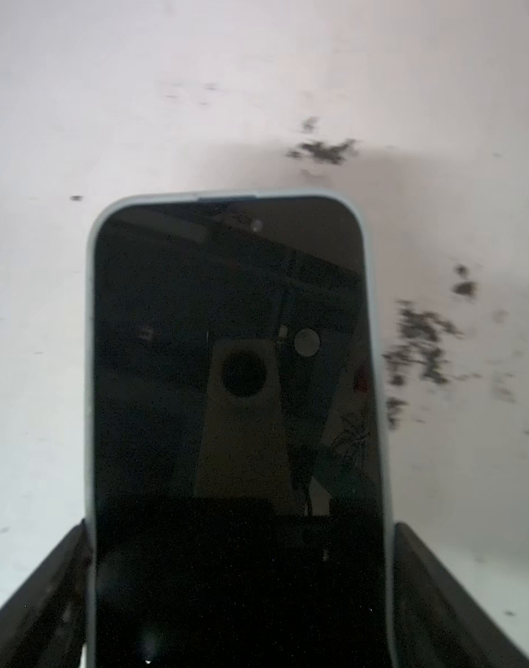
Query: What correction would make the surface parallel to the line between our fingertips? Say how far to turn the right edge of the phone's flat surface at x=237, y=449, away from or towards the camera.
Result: turn it away from the camera by 2 degrees
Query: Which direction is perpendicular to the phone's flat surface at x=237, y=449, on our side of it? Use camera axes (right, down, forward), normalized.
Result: [0.04, -0.14, -0.99]
